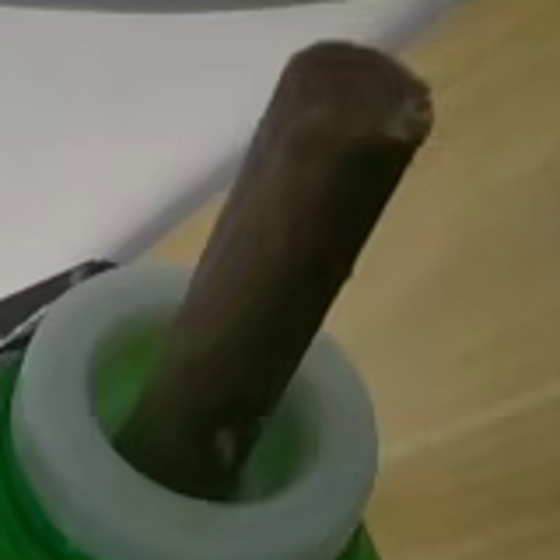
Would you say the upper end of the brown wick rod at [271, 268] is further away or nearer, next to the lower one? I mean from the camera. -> nearer
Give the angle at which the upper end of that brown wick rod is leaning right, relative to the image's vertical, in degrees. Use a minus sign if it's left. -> 25
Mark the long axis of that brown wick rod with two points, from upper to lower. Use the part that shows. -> [371, 49] and [170, 488]
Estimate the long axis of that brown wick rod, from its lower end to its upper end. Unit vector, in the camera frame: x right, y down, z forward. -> [0.36, -0.78, -0.50]
